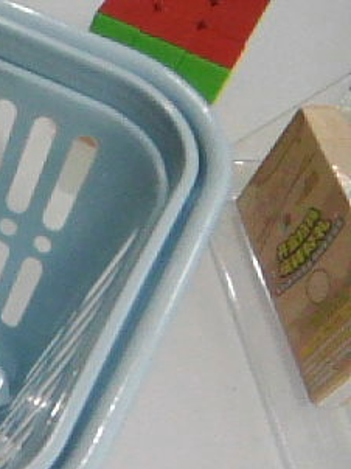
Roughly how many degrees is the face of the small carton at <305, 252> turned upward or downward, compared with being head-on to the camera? 6° up
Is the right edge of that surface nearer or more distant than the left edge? Nearer
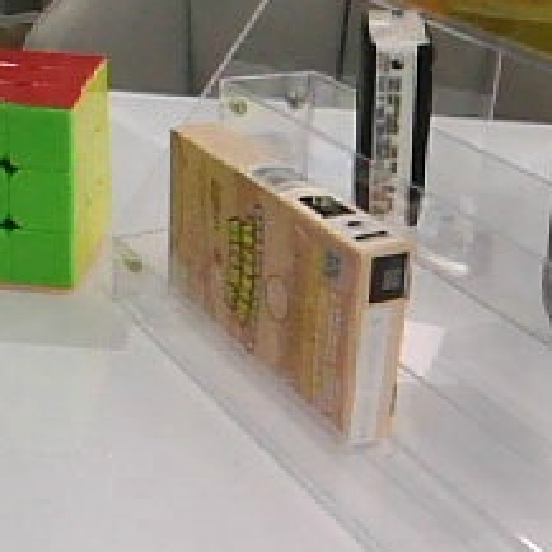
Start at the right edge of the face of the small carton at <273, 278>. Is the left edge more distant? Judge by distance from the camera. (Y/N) Y
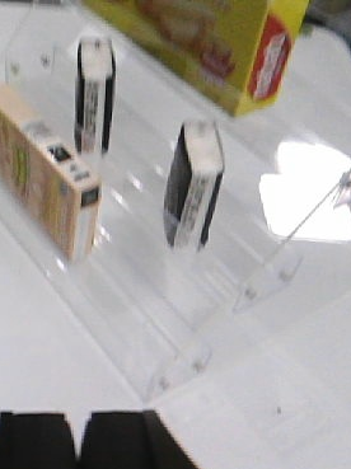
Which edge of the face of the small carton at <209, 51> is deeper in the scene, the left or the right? Left
